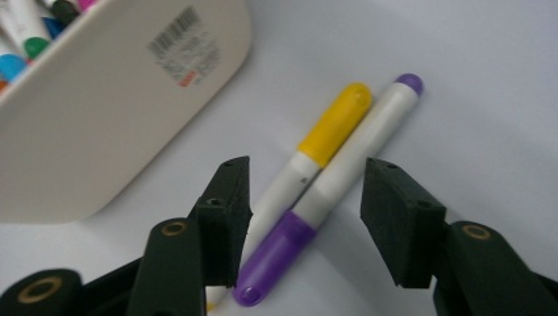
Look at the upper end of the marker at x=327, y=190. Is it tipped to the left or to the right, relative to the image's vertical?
right
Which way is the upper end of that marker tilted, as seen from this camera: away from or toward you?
away
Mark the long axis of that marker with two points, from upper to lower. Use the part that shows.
x=417, y=77 and x=237, y=301
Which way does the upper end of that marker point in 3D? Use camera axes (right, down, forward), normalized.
(0.64, -0.76, 0.10)
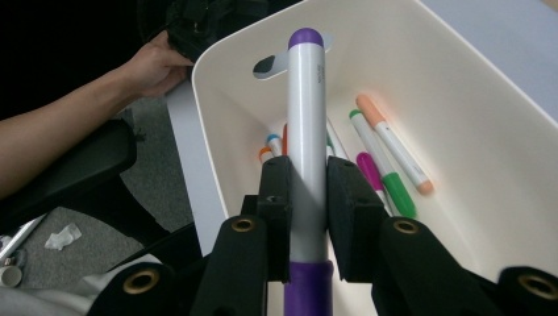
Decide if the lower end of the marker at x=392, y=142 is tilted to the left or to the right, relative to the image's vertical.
right
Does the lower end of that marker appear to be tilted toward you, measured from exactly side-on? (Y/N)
Y
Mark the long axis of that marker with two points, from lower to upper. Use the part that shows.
x=429, y=193 and x=358, y=95
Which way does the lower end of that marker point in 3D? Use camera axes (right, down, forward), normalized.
(0.37, 0.79, -0.49)
